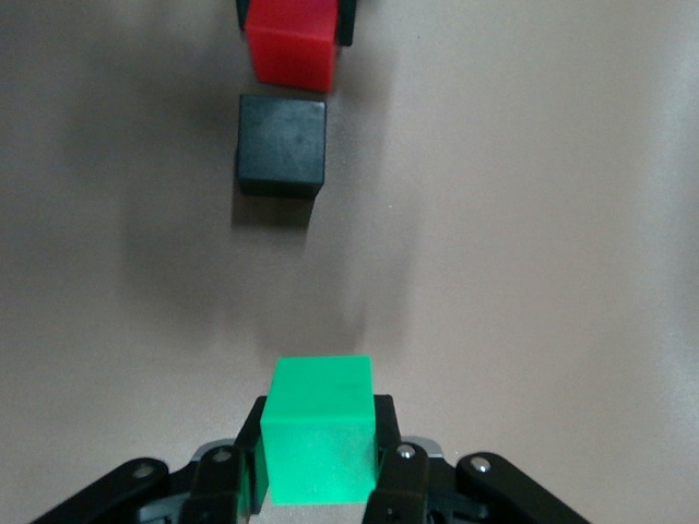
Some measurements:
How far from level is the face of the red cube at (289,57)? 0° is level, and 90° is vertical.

86 deg

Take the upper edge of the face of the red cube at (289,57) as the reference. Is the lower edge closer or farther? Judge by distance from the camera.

farther

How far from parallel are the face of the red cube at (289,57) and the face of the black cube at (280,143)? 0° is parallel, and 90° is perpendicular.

84 deg

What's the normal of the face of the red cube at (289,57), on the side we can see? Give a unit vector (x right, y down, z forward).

(-0.05, 0.99, -0.11)

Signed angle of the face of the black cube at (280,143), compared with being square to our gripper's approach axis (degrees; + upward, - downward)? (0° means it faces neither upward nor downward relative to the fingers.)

6

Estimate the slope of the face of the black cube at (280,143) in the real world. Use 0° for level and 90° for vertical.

2 deg

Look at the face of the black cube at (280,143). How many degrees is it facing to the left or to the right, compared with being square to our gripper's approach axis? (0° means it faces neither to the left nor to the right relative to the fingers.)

10 deg right

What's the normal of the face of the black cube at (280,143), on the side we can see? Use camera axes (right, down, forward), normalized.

(0.17, 0.00, -0.99)

